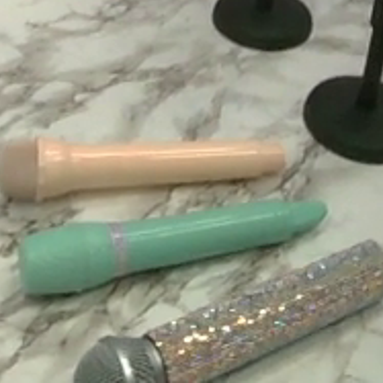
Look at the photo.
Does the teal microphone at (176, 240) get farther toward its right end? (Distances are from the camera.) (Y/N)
Y
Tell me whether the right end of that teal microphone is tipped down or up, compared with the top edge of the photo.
up
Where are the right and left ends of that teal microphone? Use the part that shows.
(327, 213) and (20, 267)
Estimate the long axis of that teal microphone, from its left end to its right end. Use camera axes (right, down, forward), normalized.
x=0.92, y=-0.13, z=0.37
